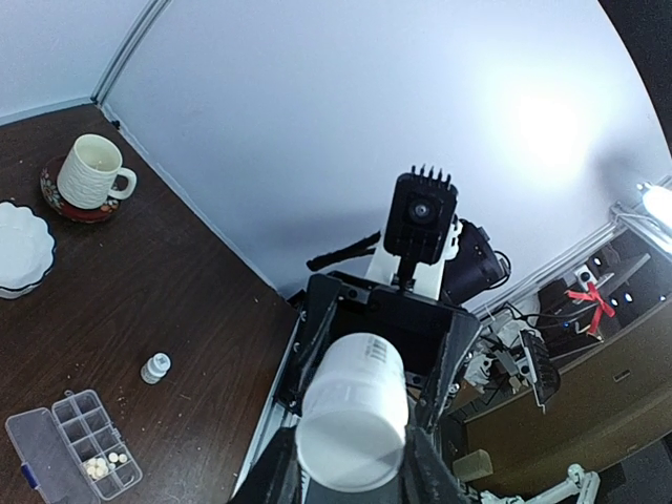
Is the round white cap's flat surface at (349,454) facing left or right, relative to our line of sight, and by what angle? 7° left
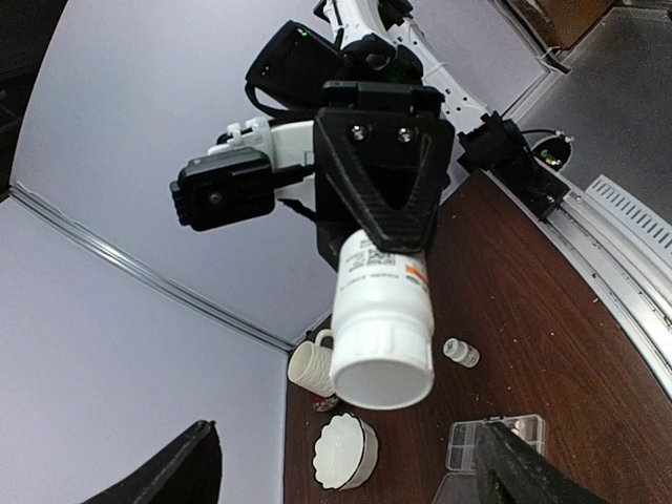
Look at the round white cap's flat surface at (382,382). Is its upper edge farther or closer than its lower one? Closer
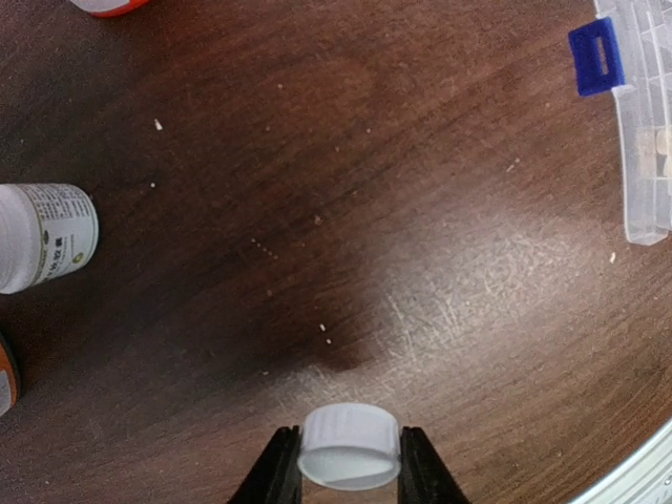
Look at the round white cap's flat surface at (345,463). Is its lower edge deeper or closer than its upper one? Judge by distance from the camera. Deeper
